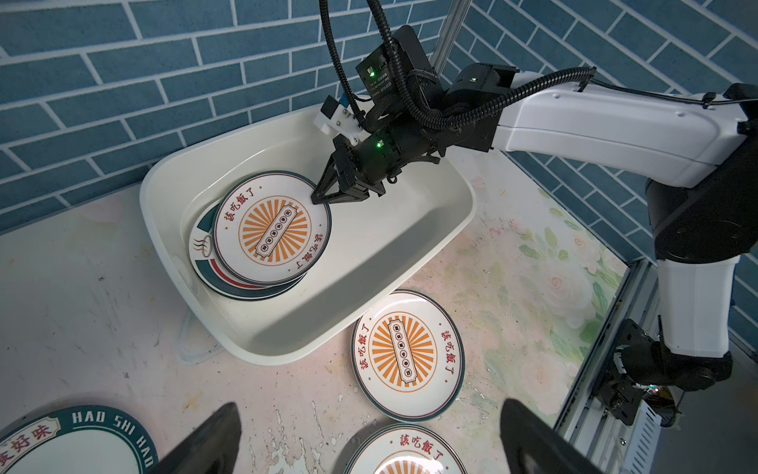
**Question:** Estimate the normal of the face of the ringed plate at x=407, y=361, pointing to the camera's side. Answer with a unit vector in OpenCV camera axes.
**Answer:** (0.24, -0.52, -0.82)

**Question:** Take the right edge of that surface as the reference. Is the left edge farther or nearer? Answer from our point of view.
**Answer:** Nearer.

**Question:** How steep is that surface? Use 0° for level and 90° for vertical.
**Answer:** 1°.

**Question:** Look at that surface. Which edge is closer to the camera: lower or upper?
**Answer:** The lower edge.

